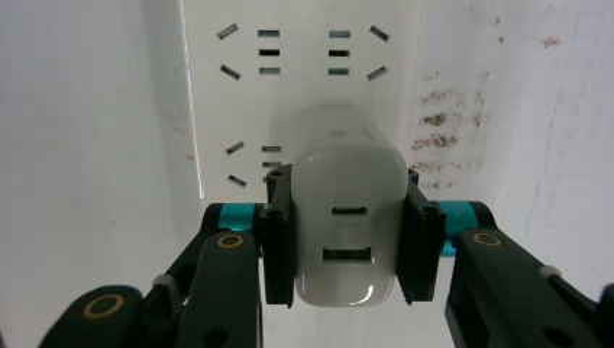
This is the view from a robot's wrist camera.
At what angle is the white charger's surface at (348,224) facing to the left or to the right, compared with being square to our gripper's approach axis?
right by 1°
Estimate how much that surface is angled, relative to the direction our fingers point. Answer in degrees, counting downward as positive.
1
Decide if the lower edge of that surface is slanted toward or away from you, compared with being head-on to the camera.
away
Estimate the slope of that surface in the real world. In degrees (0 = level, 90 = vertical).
1°
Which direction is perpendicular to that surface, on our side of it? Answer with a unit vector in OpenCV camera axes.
(0.03, 0.33, -0.94)
